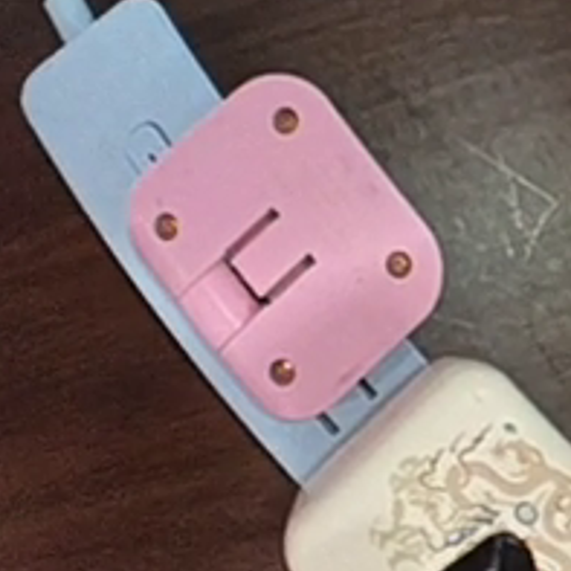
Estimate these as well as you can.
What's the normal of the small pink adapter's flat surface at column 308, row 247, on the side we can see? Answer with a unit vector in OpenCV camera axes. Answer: x=-0.12, y=0.04, z=-0.99
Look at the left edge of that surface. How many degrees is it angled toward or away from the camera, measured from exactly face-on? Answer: 6 degrees away from the camera.
